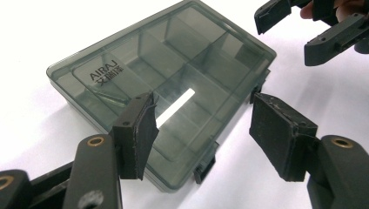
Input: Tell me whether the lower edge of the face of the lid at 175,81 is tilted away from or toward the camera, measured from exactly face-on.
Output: Toward the camera
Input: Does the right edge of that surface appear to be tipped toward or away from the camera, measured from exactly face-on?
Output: Away from the camera
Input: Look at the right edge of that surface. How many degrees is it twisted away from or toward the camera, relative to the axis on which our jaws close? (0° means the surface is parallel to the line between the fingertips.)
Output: 12° away from the camera
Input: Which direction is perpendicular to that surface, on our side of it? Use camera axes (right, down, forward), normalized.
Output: (0.21, -0.54, -0.81)
